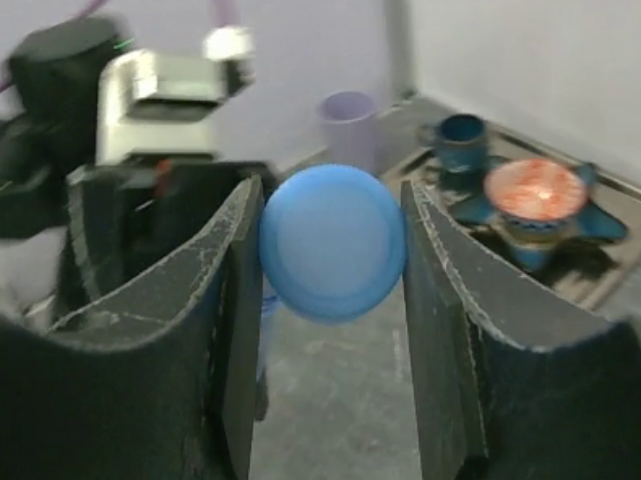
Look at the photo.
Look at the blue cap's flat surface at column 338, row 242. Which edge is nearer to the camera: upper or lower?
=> Lower.
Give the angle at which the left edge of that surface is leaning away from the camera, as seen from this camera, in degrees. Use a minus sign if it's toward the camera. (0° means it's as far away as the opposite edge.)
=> -5
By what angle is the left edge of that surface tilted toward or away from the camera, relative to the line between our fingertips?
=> Toward by 5°.
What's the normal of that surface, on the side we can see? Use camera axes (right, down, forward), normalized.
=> [0.06, -0.17, -0.98]
